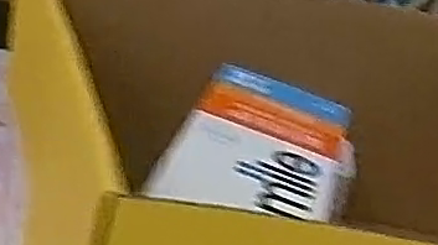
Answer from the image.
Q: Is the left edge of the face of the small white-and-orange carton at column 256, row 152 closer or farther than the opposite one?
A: Closer
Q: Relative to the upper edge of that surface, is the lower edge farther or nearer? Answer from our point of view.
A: Nearer
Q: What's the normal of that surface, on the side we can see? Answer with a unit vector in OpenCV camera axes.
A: (0.24, -0.88, -0.40)
